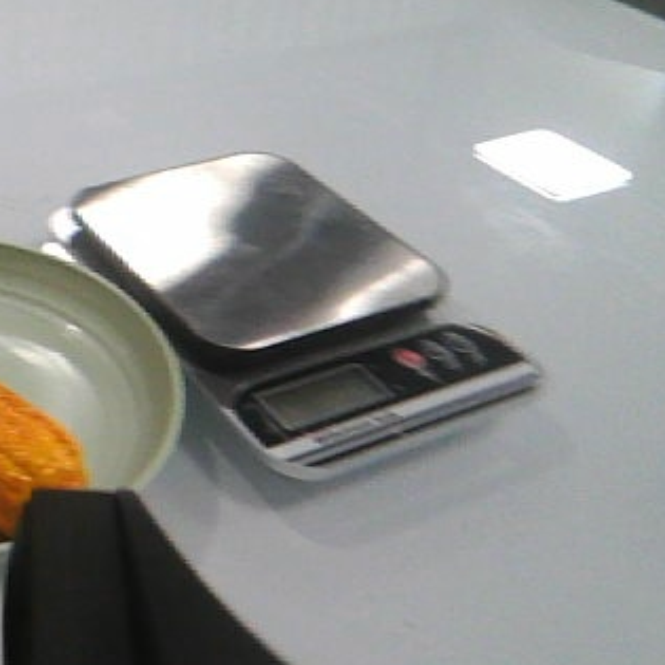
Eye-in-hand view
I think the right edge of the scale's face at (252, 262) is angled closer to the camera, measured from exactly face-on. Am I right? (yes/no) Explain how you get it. Normal (right, down, forward): x=0.24, y=-0.78, z=-0.58
Result: no
